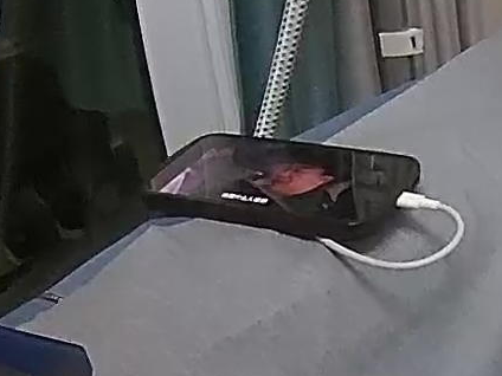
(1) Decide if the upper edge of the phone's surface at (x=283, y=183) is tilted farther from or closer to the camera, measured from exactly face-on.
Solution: Farther.
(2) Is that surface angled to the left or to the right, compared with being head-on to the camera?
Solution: Left.
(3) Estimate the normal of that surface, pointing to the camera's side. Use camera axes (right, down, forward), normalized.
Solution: [-0.17, -0.87, -0.46]
